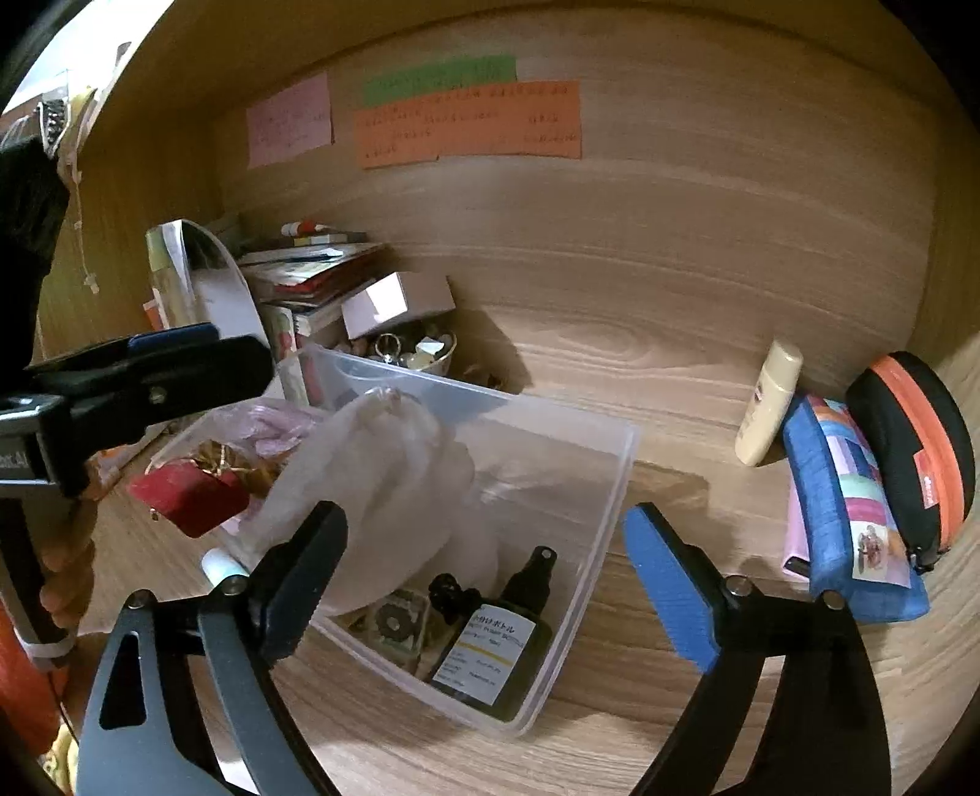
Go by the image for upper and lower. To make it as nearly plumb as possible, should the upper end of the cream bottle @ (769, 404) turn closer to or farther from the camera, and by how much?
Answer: 0°.
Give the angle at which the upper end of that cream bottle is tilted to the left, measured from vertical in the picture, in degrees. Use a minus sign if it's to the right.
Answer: -20
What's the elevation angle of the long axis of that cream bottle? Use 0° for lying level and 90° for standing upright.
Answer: 88°.
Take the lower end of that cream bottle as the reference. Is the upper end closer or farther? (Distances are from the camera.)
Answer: Closer.
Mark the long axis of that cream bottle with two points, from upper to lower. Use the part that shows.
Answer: (789, 342) and (744, 463)
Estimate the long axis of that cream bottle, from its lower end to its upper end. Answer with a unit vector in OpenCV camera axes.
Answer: [-0.05, -0.83, -0.55]
